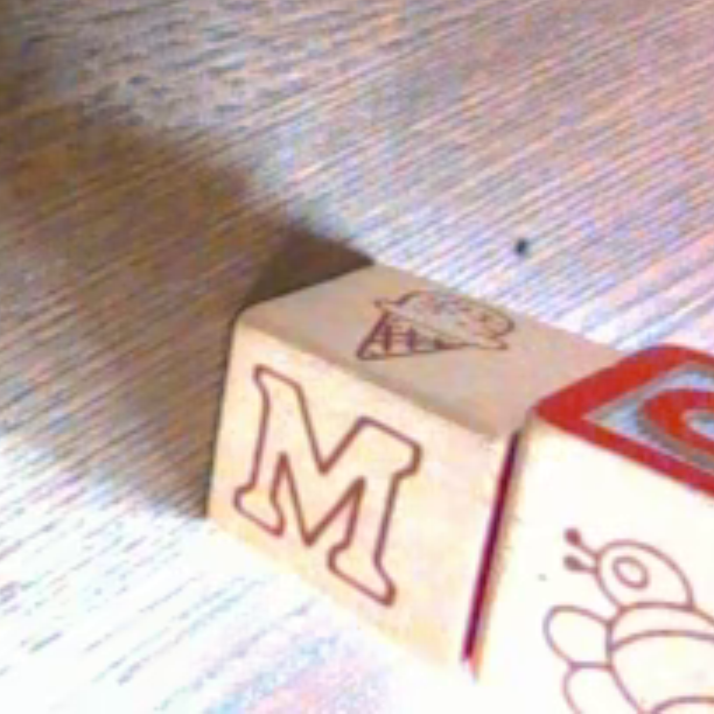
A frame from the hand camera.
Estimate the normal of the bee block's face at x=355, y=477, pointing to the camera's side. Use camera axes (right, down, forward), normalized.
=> x=-0.61, y=0.26, z=-0.75
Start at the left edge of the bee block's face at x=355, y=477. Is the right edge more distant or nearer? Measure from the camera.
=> nearer
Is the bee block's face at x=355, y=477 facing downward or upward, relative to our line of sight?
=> downward
